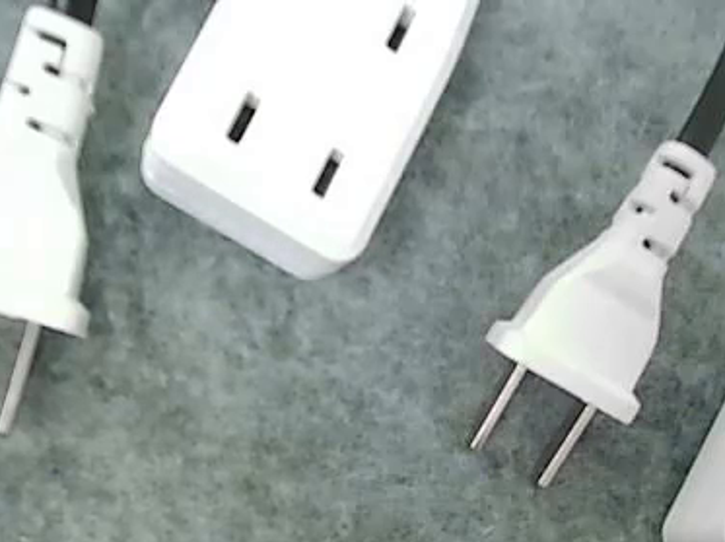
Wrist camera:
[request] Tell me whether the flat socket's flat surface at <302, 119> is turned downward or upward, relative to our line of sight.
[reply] Upward.
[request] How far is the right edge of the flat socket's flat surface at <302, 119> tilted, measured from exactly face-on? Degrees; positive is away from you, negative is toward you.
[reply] 6
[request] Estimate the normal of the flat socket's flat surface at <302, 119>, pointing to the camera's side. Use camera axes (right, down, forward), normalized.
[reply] x=0.16, y=-0.24, z=-0.96
